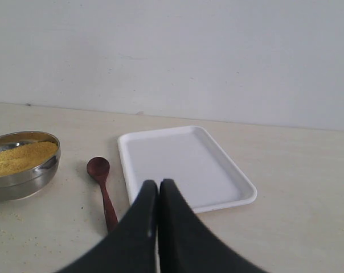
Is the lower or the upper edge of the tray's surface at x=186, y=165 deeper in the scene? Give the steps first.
Normal (right, down, forward): x=0.02, y=-0.88, z=-0.47
Result: The upper edge.
